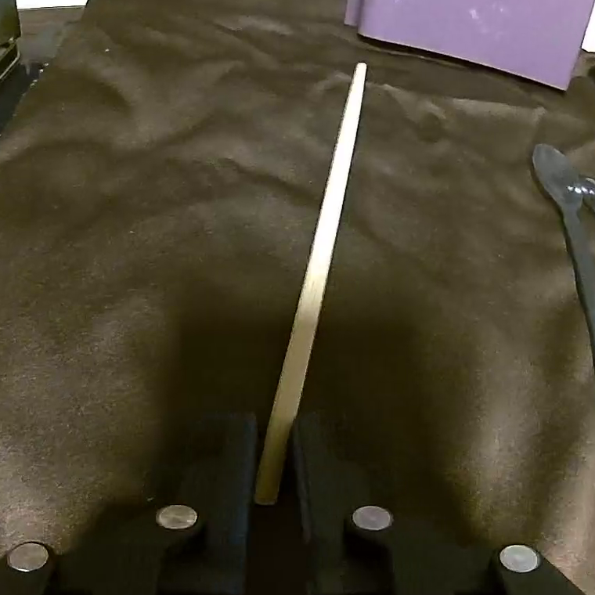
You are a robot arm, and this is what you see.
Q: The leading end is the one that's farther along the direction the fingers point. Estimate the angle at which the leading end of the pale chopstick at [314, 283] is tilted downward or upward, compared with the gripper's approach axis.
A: up by 37 deg
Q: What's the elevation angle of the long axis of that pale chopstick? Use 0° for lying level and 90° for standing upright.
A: 0 deg
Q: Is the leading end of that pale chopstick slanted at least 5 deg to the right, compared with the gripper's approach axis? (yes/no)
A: yes
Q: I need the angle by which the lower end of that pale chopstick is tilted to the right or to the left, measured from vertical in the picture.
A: left by 13 deg
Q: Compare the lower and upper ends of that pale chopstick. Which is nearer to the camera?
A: lower
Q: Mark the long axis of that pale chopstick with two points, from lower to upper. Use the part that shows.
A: [260, 504] and [362, 62]
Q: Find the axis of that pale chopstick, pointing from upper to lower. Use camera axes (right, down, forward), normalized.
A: [-0.20, 0.77, -0.61]
